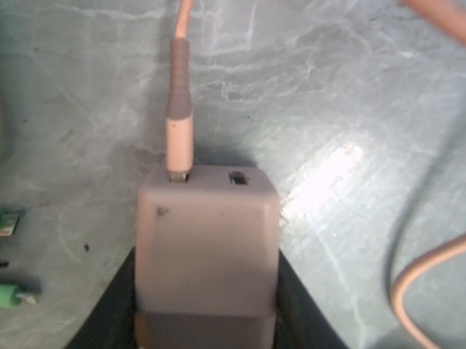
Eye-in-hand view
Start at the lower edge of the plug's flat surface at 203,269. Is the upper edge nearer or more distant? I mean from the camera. nearer
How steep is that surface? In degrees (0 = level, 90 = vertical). 4°
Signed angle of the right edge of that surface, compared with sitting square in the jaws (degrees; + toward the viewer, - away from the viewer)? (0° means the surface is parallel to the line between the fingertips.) 2
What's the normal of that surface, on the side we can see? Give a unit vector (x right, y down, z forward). x=0.08, y=0.26, z=-0.96
